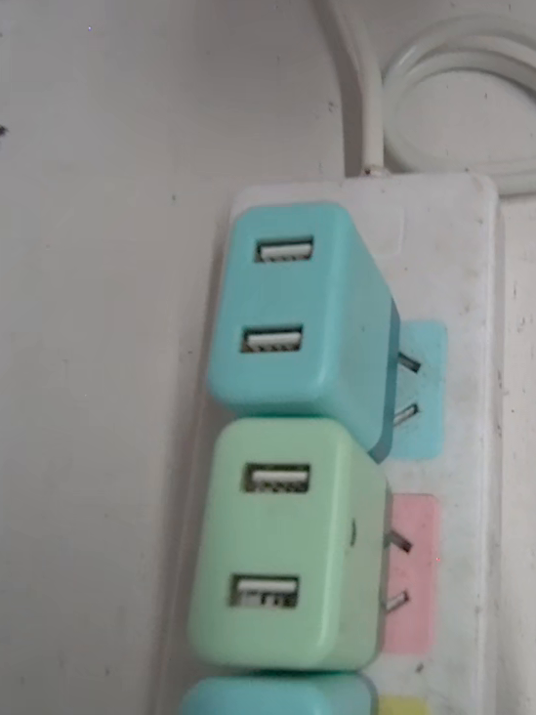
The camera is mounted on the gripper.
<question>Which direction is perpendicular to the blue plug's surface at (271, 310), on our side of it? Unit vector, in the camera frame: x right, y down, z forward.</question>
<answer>[-0.36, -0.37, -0.86]</answer>
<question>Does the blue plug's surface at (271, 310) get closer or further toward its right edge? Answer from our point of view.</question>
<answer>closer</answer>
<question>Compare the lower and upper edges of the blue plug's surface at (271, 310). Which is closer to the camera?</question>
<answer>lower</answer>
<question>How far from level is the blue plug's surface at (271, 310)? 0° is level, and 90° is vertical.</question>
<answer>3°</answer>
